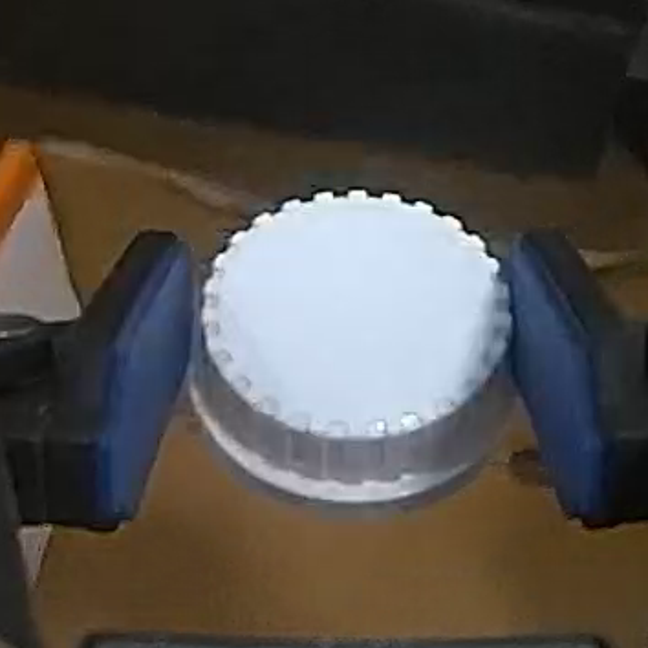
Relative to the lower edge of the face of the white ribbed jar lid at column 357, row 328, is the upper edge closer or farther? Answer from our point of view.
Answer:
Farther
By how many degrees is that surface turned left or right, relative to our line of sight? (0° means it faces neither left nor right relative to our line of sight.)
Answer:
0 degrees
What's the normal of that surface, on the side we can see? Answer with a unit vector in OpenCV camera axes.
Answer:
[-0.02, -0.53, -0.85]
